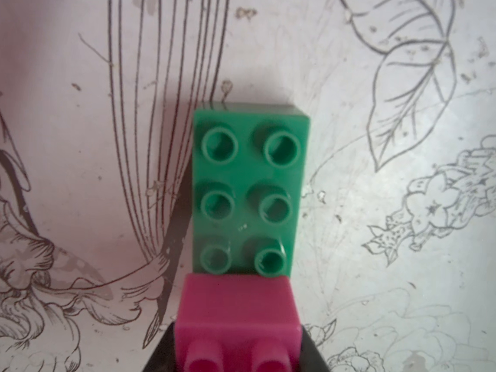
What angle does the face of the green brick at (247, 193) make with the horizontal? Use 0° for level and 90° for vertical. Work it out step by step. Normal (right, down, forward): (0.03, 0.32, -0.95)
Up: (0.02, 0.37, -0.93)
Result: 3 degrees
